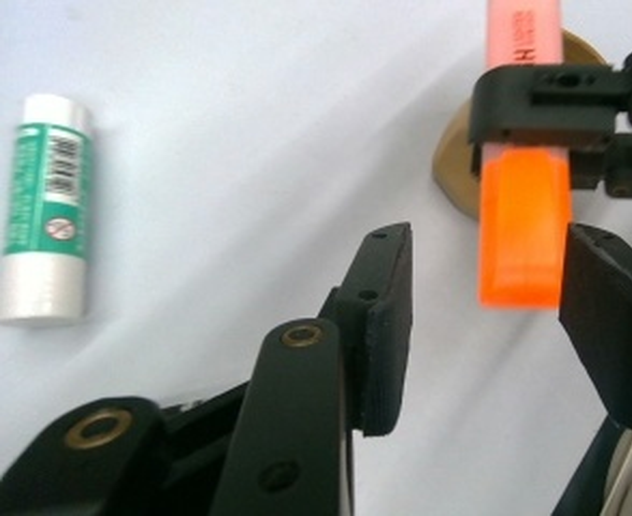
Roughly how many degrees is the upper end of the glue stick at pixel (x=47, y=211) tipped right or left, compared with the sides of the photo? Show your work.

Ends: upper (x=58, y=96); lower (x=36, y=325)
Result: 6 degrees right

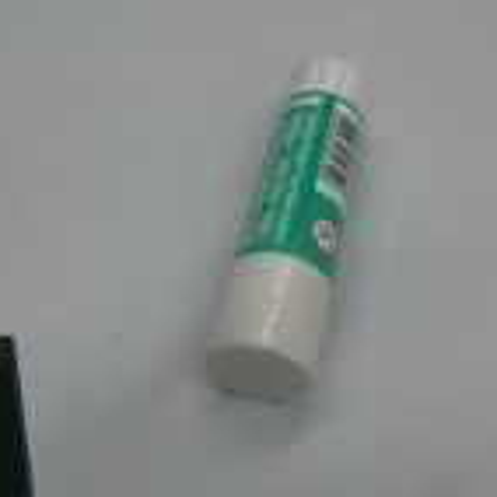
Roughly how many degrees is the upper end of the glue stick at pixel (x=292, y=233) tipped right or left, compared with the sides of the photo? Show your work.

Ends: upper (x=333, y=59); lower (x=254, y=398)
Result: 13 degrees right

